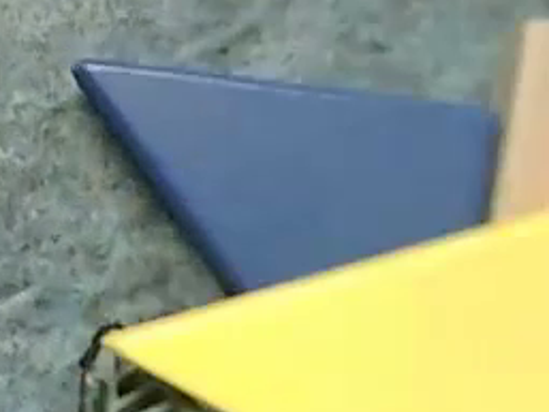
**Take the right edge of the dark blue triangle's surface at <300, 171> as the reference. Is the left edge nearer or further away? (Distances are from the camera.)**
nearer

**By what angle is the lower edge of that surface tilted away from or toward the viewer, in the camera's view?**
toward by 8 deg

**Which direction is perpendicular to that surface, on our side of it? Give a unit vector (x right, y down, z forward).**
(0.13, -0.10, -0.99)

